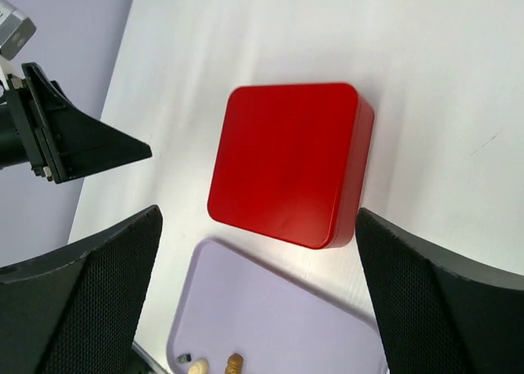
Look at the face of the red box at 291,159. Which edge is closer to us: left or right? right
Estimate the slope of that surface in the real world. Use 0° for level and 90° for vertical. 0 deg
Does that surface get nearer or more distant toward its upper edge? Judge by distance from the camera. more distant
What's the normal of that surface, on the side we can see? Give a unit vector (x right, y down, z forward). [-0.56, -0.13, -0.82]
